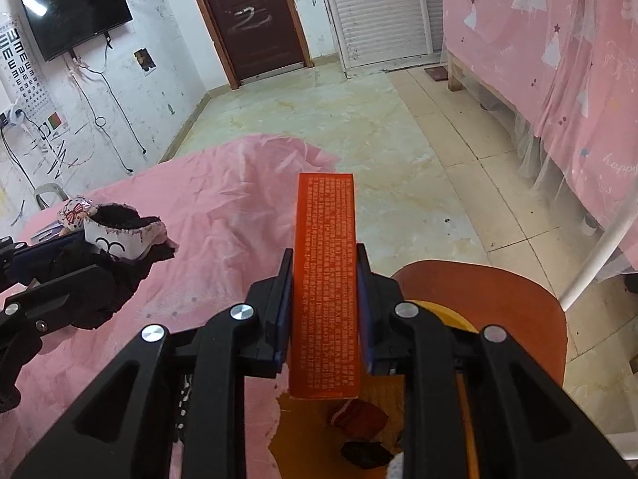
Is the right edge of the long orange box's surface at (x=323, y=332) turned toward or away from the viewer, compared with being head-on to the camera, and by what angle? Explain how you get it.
Normal (right, down, forward): [0.00, -0.32, -0.95]
Result: 1° away
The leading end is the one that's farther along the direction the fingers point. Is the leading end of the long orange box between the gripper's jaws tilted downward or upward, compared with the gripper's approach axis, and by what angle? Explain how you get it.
Ends: upper (x=328, y=173); lower (x=322, y=399)
Axis, lower to upper (right, down, forward): [0.03, -0.93, 0.35]
Fingers: [0.01, -0.43, 0.90]
Result: 44° up
